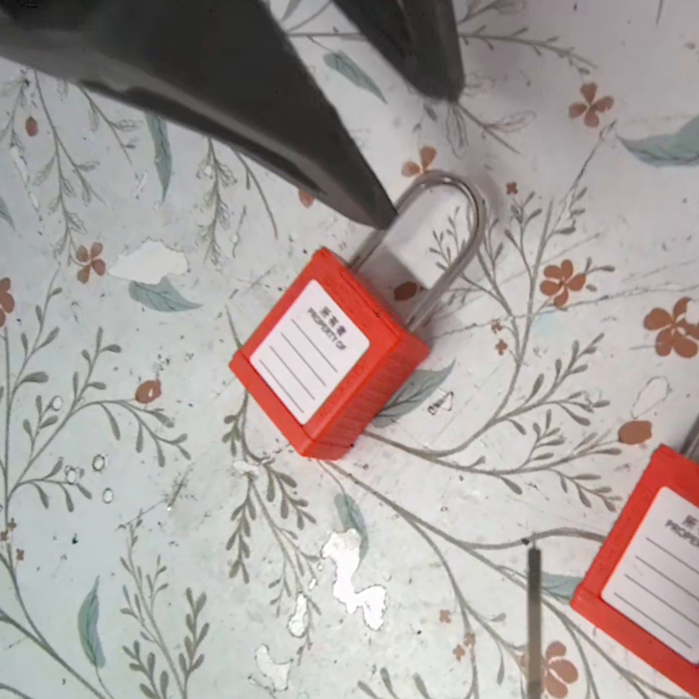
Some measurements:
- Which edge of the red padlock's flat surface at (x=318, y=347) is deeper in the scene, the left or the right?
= left
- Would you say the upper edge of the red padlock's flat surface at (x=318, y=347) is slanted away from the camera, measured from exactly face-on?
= yes
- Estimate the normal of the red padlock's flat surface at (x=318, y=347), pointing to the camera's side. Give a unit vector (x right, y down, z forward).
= x=-0.50, y=-0.19, z=-0.85
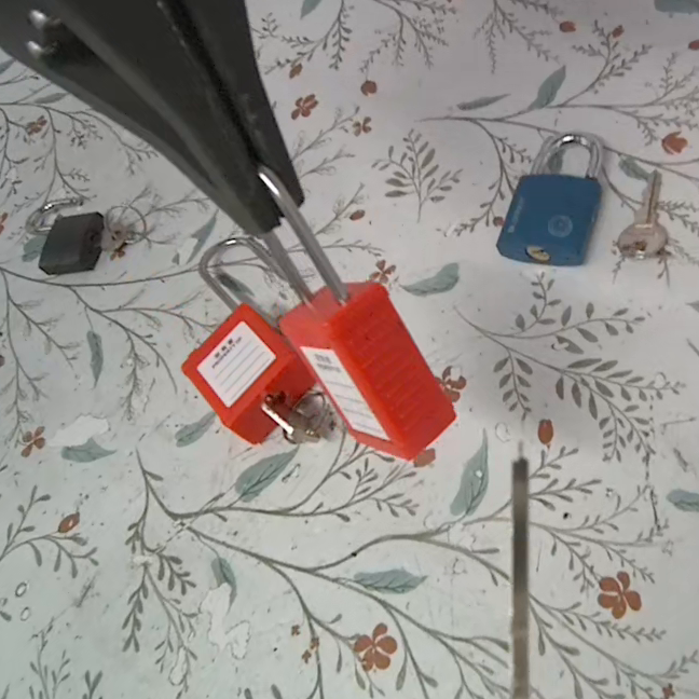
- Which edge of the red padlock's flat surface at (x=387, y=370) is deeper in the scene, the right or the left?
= right
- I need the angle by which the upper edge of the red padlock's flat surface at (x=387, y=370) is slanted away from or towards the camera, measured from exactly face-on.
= 8 degrees towards
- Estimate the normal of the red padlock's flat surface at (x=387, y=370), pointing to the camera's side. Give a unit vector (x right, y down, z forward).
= x=0.43, y=0.09, z=-0.90
